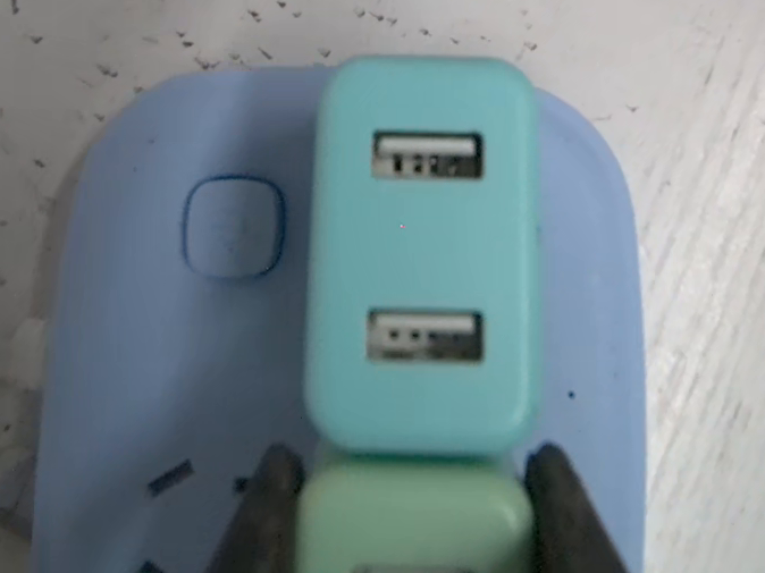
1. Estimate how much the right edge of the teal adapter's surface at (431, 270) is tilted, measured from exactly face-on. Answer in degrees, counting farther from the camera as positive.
0
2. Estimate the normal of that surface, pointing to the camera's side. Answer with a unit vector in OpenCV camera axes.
[-0.06, 0.02, -1.00]
